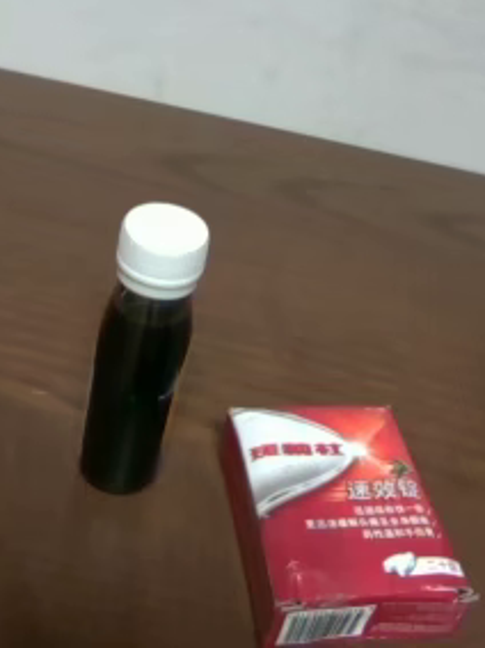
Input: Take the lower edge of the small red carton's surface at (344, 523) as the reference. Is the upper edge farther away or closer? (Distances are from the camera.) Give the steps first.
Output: Normal (right, down, forward): (0.15, -0.73, -0.66)
Result: farther away
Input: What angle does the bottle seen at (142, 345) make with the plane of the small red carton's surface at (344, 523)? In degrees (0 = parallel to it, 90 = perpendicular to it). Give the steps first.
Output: Ends: upper (170, 204); lower (112, 493)
Axis, lower to upper (right, down, forward): (0.22, -0.77, -0.60)
Other normal: (0.15, -0.73, -0.66)
Result: 84 degrees
